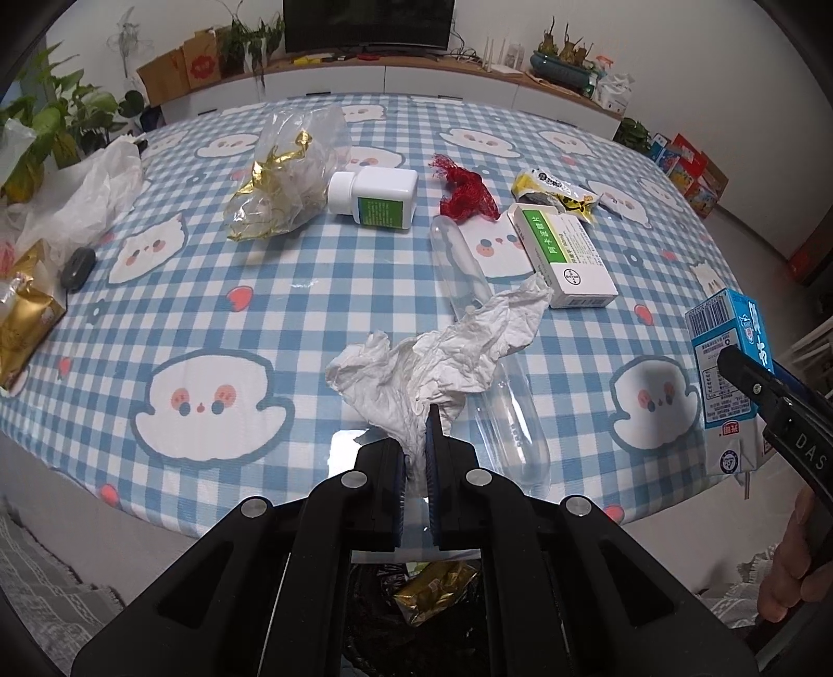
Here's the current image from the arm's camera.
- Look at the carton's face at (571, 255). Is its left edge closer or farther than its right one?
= Closer.
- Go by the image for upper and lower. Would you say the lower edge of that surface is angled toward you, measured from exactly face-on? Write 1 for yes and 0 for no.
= 1
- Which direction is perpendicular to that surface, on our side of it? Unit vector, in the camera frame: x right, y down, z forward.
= [0.11, -0.46, -0.88]
